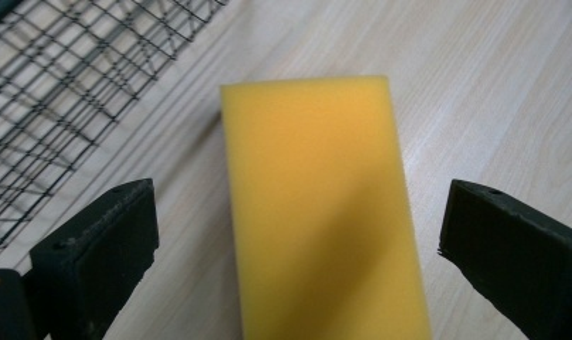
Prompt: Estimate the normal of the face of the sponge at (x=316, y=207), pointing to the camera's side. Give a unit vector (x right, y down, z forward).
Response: (0.16, -0.15, -0.98)

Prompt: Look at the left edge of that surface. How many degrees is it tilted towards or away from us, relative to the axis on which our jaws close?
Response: towards by 6°

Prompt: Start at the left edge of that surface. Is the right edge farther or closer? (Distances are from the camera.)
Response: farther

